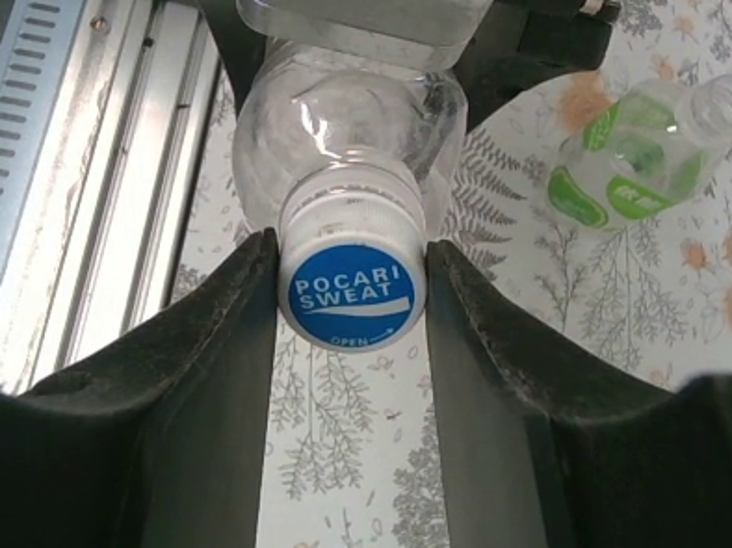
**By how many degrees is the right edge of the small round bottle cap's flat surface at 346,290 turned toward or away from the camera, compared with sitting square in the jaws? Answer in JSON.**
{"direction": "away", "degrees": 3}

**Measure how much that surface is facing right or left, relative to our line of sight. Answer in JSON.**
{"direction": "right", "degrees": 2}

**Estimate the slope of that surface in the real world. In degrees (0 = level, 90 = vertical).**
44 degrees

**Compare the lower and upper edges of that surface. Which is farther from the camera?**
the lower edge

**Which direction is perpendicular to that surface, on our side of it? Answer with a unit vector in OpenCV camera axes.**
x=0.05, y=0.55, z=-0.84

